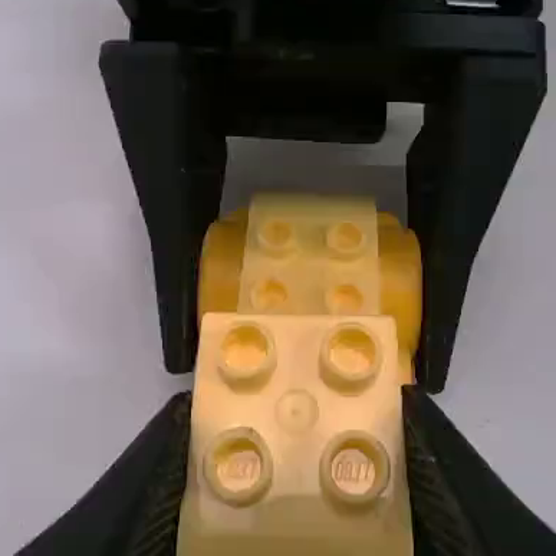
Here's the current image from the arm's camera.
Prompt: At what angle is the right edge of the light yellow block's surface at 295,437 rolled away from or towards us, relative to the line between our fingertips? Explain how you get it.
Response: Normal (right, down, forward): [-0.04, -0.44, -0.90]
Line between the fingertips: [1.00, 0.00, -0.03]
Result: 0°

